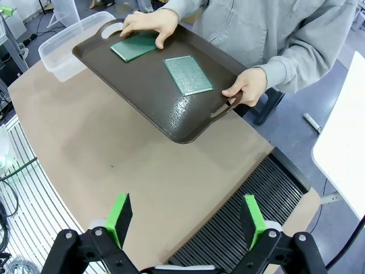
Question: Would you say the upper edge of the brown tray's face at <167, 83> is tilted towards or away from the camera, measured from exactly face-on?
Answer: away from the camera

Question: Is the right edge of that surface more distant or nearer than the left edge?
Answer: more distant

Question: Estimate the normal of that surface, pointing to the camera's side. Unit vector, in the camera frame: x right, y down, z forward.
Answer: (0.19, -0.43, -0.88)

